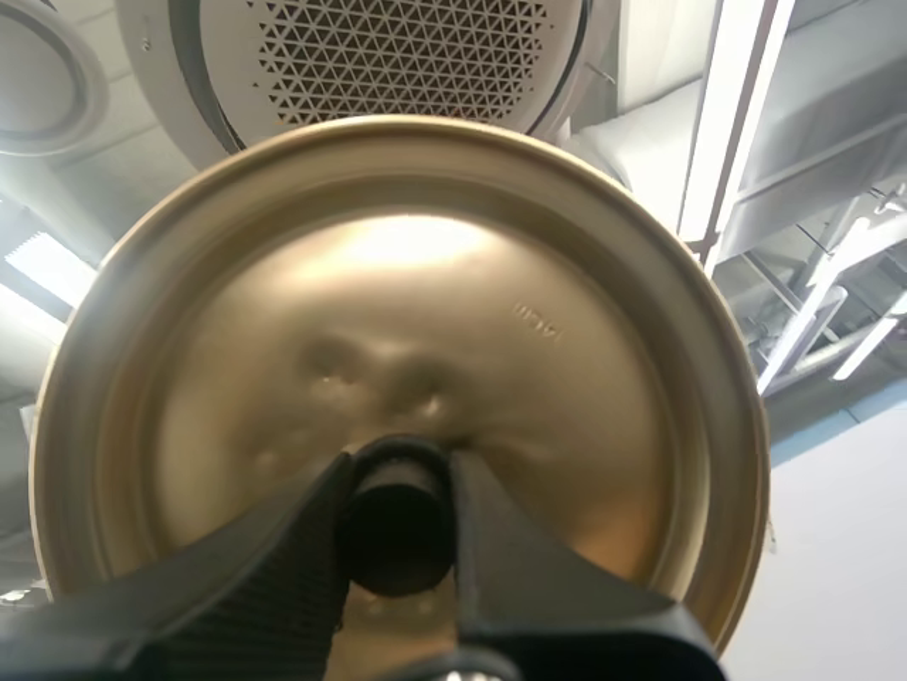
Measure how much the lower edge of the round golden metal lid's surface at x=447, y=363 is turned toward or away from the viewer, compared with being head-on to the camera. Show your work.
Normal (right, down, forward): x=0.00, y=0.04, z=-1.00
Result: away by 5°
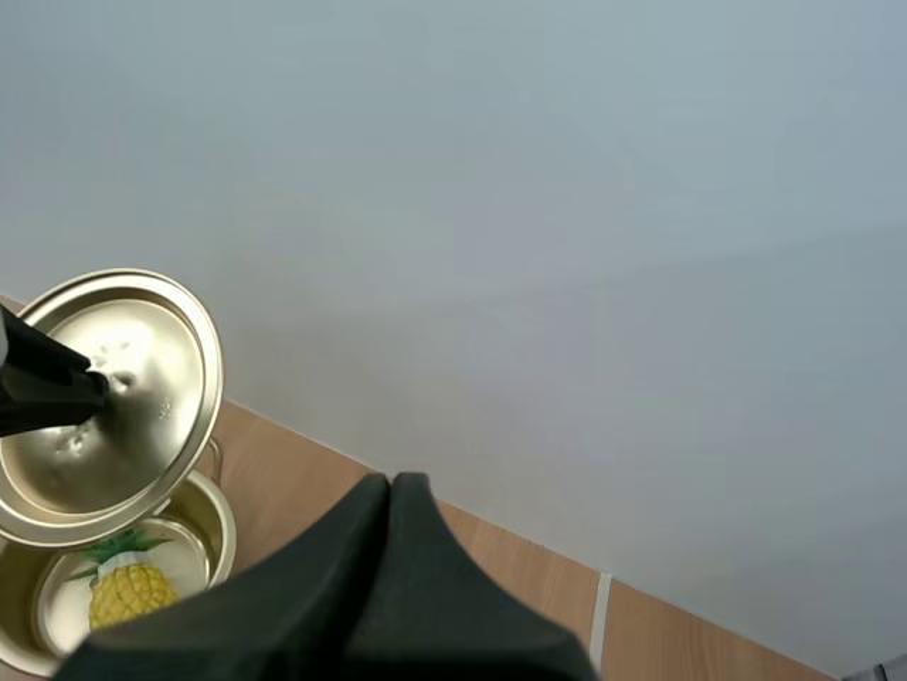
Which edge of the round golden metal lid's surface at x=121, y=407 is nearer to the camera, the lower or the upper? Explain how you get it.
Normal (right, down, forward): x=0.01, y=-0.29, z=-0.96
Result: lower
